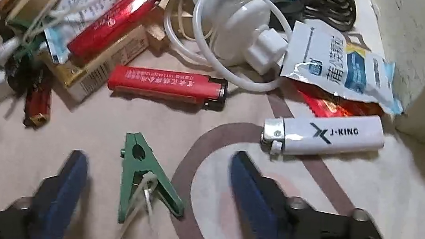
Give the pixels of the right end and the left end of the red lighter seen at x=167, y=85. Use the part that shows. x=226, y=95 and x=108, y=76
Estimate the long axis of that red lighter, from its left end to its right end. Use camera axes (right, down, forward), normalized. (0.97, 0.18, -0.13)
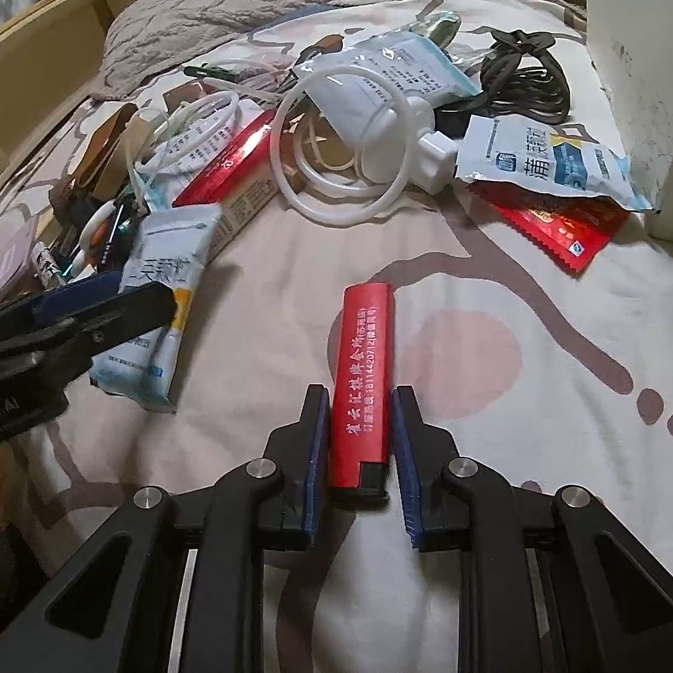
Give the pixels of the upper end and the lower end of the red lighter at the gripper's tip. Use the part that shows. x=368, y=281 and x=358, y=508
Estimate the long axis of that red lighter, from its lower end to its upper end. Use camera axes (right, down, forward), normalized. (0.08, -0.86, 0.50)
